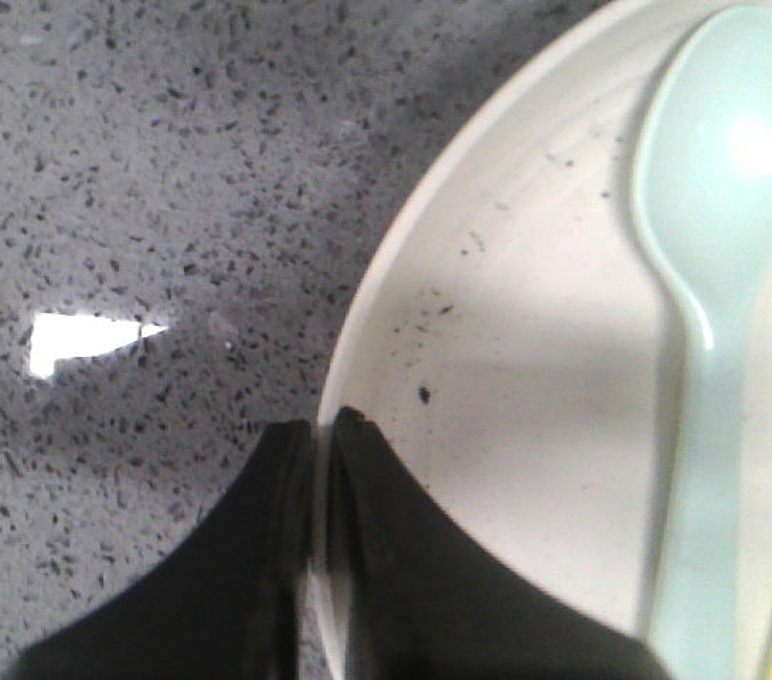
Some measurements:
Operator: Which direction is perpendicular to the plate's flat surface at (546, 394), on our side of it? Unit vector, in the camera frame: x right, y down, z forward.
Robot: [0.18, 0.22, -0.96]
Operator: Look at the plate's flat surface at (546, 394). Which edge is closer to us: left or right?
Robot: left
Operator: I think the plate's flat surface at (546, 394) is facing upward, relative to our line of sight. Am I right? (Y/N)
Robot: N
